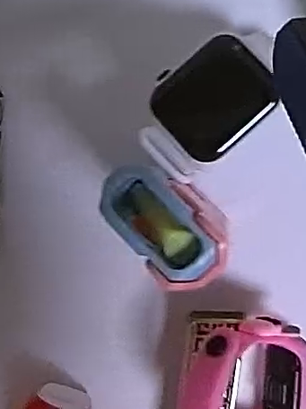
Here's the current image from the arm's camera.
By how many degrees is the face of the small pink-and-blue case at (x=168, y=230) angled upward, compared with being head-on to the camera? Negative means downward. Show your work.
Normal (right, down, forward): [-0.18, -0.05, -0.98]
Result: 0
